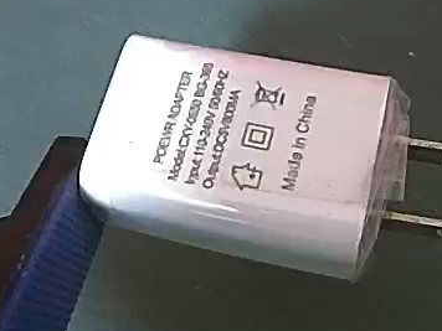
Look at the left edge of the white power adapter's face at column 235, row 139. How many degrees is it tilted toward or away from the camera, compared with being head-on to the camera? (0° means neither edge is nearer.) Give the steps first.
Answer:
Normal (right, down, forward): [-0.14, -0.30, -0.94]
Result: 8 deg away
